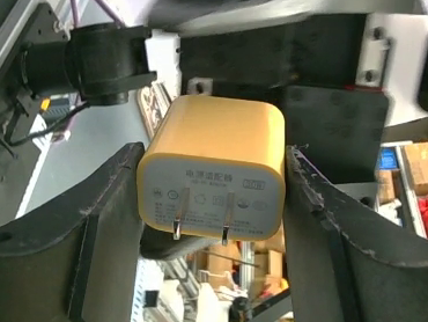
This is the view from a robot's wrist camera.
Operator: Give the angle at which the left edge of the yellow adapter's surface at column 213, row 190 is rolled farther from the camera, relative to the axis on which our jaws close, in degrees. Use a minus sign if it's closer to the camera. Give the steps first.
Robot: Normal (right, down, forward): (-0.13, 0.49, -0.86)
Line between the fingertips: (1.00, 0.01, -0.01)
Result: 7
